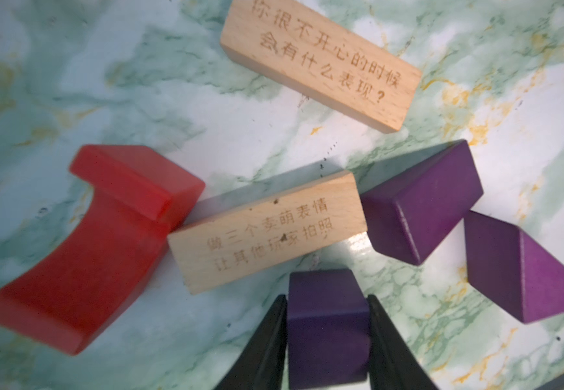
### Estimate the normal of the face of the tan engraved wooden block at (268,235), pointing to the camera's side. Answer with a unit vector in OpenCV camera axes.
x=-0.03, y=0.18, z=-0.98

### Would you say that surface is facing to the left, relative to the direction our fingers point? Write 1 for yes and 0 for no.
0

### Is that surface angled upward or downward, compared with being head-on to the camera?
Downward.

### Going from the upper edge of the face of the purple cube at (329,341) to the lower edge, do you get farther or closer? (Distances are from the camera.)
Farther.

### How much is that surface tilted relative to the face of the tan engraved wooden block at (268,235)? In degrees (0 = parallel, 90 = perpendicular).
4 degrees.

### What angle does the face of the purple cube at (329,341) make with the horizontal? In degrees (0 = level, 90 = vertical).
4 degrees.

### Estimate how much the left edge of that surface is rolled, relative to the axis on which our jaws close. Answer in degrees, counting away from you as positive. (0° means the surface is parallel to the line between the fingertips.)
-9

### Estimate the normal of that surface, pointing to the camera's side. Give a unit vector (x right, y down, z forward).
x=-0.03, y=0.11, z=-0.99

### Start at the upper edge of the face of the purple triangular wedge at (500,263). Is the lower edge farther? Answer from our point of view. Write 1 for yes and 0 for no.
1

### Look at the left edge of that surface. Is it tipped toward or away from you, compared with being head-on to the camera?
Away from me.

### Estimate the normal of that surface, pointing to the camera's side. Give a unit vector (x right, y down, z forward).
x=-0.98, y=0.19, z=-0.06

